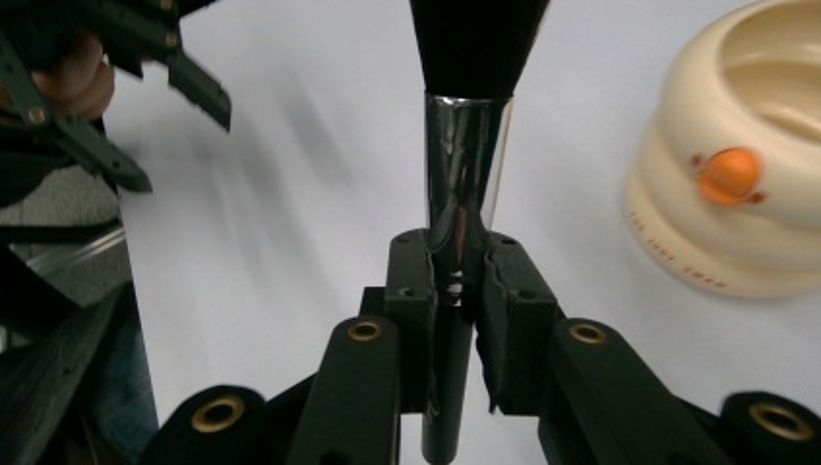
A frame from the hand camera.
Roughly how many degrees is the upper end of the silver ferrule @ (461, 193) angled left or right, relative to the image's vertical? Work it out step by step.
Ends: upper (470, 95); lower (453, 287)
Result: 5° right
